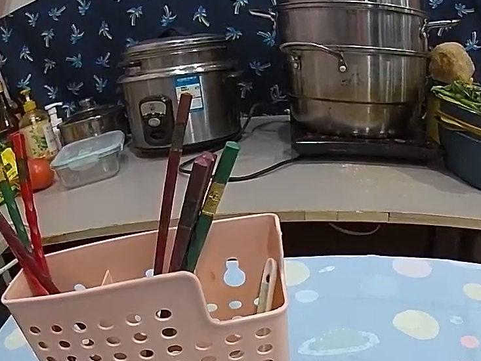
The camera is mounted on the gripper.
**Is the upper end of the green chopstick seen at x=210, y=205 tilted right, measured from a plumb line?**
Yes

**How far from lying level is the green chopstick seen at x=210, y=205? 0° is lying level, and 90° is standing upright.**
62°

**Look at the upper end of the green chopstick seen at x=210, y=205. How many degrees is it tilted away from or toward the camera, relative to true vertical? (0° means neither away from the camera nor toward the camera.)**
Toward the camera by 9°

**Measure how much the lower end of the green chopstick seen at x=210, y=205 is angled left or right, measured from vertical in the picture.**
Left by 20°

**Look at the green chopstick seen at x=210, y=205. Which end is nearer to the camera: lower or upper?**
The upper end

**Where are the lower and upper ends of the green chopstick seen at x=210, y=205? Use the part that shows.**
x=187, y=270 and x=234, y=141

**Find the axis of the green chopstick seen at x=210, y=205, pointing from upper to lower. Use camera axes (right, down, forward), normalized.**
x=-0.34, y=0.86, z=0.38

